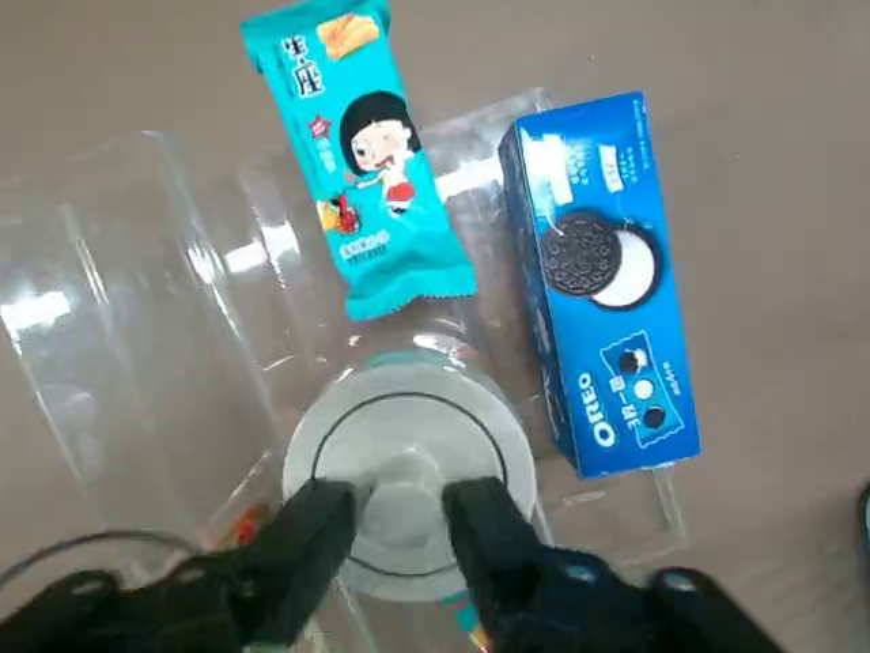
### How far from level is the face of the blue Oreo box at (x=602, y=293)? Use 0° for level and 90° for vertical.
1 degree.

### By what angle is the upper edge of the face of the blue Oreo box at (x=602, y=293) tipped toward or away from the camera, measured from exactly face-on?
3 degrees toward the camera.

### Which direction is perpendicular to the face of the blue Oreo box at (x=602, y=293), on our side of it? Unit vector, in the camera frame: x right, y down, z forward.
[0.00, 0.10, -0.99]

